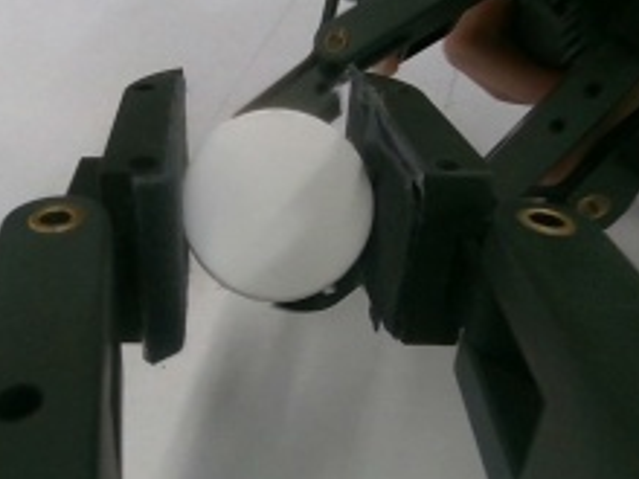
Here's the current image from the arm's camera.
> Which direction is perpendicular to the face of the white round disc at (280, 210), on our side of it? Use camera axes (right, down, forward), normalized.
(0.17, -0.09, -0.98)
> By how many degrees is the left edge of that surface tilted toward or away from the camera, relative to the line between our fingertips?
1 degree toward the camera
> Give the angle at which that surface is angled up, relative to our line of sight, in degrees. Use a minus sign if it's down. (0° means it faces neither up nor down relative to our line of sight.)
8
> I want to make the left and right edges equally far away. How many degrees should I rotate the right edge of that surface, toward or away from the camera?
turn it 7 degrees toward the camera
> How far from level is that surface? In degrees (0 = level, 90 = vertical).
31 degrees
